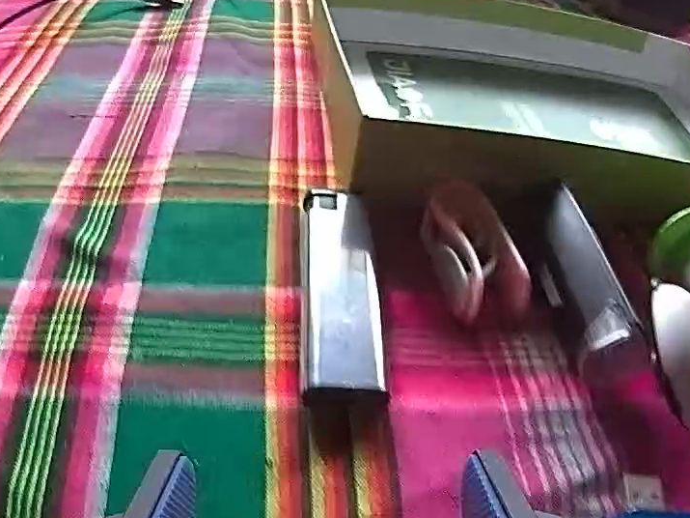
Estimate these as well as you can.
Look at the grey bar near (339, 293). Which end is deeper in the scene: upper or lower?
upper
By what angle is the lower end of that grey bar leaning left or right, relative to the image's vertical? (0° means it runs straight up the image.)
3° right
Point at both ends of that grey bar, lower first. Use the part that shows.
(344, 398) and (333, 188)
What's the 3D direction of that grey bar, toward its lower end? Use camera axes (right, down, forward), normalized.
[0.05, 0.70, -0.72]
